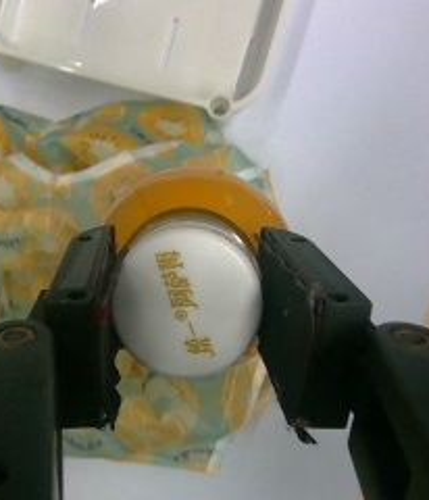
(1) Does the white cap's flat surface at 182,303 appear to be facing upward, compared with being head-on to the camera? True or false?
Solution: false
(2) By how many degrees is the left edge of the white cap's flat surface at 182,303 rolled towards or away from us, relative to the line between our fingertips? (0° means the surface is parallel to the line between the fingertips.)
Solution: 4° away from us
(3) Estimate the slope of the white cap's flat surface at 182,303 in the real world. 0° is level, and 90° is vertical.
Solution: 8°
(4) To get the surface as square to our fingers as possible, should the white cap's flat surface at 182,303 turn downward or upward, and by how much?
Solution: turn it 6° downward
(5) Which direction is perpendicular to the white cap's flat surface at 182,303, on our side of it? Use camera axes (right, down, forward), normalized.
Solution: [0.08, 0.21, -0.98]
